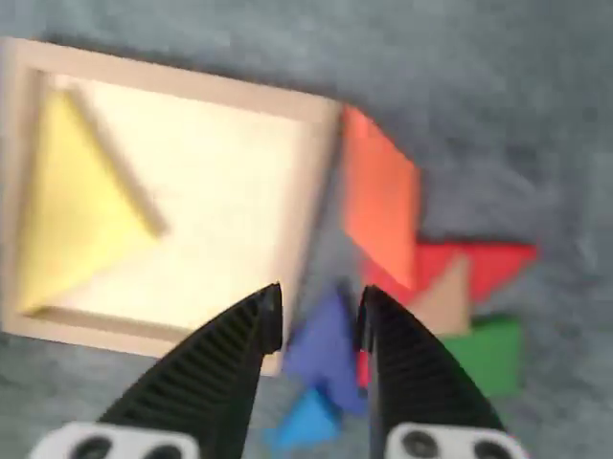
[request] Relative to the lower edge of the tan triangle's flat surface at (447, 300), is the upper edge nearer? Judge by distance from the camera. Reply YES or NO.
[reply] YES
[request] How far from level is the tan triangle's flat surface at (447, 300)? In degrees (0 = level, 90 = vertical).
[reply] 3 deg.
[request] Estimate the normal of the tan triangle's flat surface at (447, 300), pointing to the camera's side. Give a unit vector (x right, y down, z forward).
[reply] [-0.08, 0.29, -0.95]
